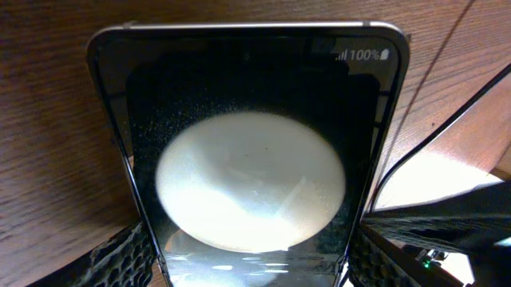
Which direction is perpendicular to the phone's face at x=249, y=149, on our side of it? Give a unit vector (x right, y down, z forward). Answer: (0.02, 0.50, -0.87)
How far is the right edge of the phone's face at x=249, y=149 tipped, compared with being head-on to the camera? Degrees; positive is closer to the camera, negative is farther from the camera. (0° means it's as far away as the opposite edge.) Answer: 0
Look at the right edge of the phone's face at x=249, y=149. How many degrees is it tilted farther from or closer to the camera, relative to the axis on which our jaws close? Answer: 2 deg farther
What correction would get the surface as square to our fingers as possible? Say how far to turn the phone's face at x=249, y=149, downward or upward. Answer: turn it 4 deg up
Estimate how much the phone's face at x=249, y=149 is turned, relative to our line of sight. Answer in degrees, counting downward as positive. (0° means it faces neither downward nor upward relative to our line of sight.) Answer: 31
